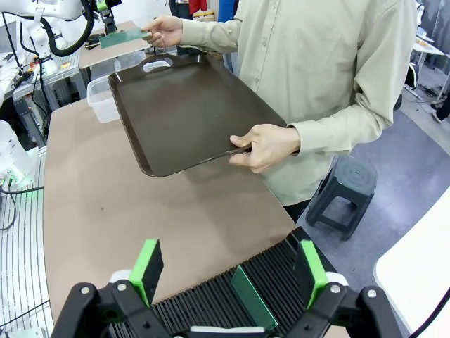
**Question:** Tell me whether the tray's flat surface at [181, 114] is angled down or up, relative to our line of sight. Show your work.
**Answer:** Normal (right, down, forward): [0.09, -0.65, -0.76]
Result: Up

